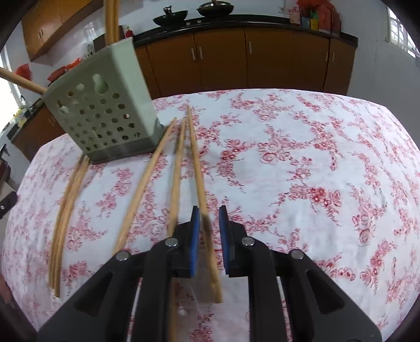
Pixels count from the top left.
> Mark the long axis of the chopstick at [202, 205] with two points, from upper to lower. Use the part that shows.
[189, 105] and [219, 302]
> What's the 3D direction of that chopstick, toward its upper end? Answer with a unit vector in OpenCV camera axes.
[-0.16, -0.77, 0.62]
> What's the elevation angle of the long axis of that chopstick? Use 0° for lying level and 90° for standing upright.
1°
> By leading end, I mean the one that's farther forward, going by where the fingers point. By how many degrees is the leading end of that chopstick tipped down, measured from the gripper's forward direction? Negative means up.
-37
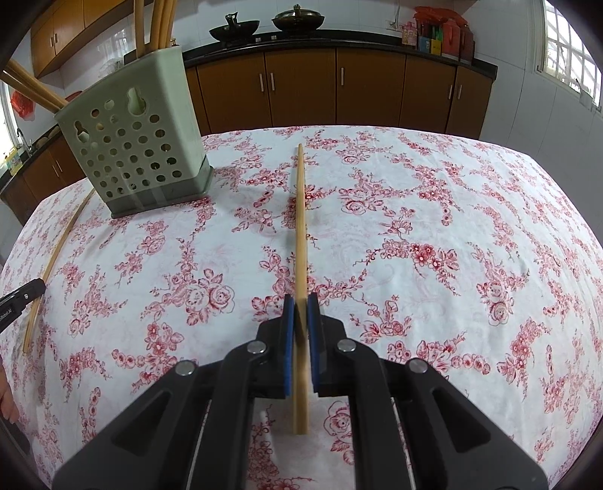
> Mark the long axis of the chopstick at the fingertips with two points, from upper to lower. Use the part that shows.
[300, 144] and [301, 434]
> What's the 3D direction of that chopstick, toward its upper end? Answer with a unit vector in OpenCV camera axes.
[-0.01, -0.78, 0.63]
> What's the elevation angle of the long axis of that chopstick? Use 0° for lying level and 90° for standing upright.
1°
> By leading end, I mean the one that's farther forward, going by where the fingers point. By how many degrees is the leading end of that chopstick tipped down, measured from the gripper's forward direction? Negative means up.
-36
